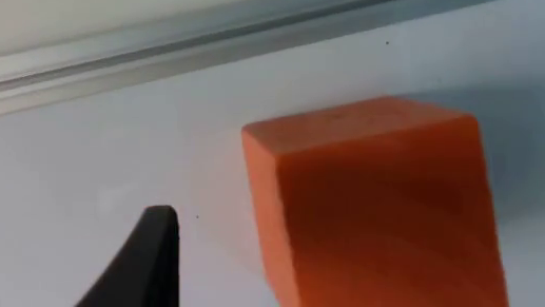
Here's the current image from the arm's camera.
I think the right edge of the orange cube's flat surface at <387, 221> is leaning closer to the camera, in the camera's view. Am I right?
no
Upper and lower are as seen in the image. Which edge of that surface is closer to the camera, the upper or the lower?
the upper edge
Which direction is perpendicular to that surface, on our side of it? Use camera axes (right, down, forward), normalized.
x=0.17, y=0.15, z=-0.97
